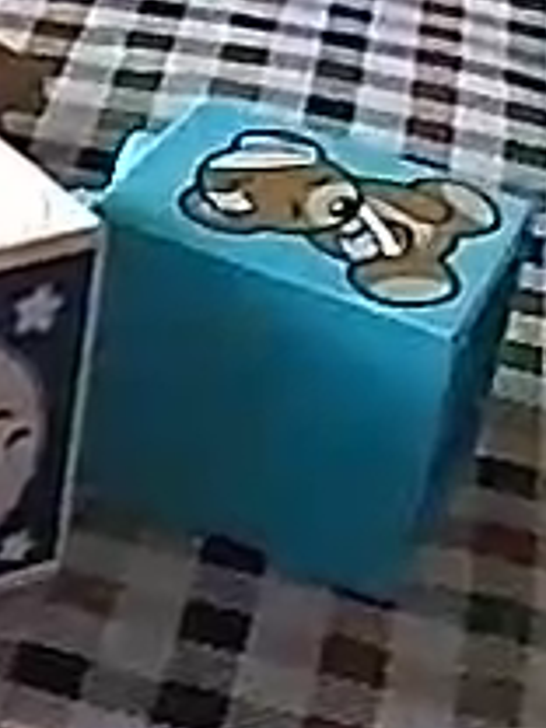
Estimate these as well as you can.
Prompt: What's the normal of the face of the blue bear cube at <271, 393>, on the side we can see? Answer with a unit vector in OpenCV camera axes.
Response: x=-0.34, y=0.40, z=-0.85

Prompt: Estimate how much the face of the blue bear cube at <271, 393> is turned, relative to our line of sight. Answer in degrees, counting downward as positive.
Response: 26

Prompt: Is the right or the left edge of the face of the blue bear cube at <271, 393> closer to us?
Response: right

